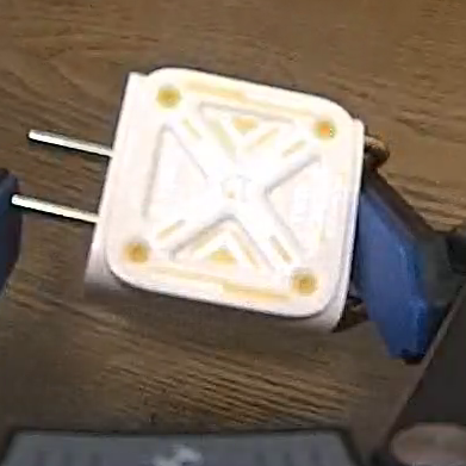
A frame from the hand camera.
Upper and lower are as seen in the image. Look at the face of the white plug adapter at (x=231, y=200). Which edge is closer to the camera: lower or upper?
The lower edge
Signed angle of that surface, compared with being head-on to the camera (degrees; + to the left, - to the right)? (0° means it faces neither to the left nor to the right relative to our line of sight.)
-3
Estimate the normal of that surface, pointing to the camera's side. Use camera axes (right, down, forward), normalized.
(0.05, -0.29, -0.96)
